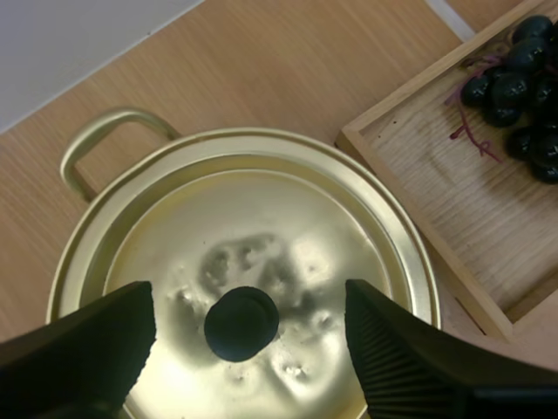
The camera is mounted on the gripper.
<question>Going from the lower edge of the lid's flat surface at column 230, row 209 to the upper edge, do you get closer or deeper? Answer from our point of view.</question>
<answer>Deeper</answer>
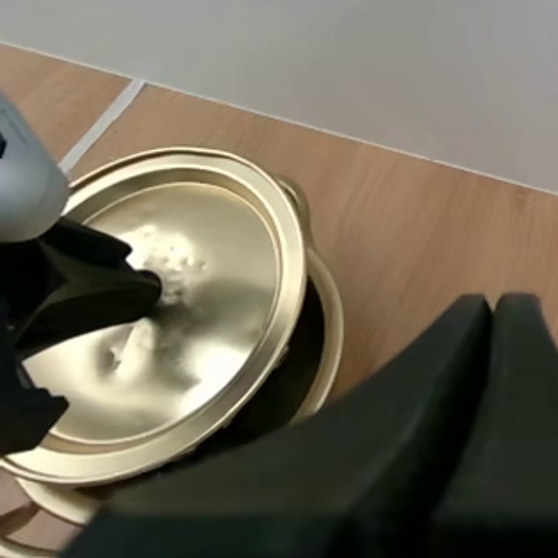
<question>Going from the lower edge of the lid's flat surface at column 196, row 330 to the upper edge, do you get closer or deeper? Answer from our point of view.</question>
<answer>Deeper</answer>
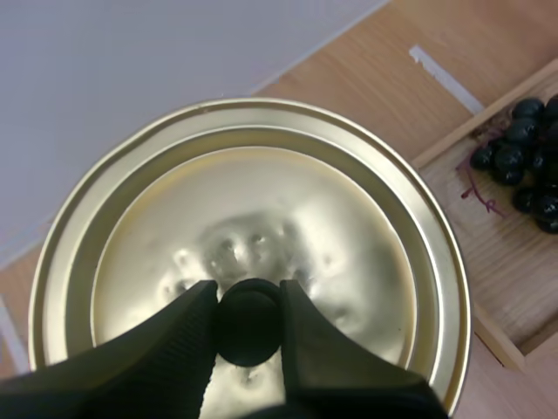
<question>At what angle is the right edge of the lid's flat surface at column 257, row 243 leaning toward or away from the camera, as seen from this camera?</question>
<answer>Toward by 5 degrees</answer>
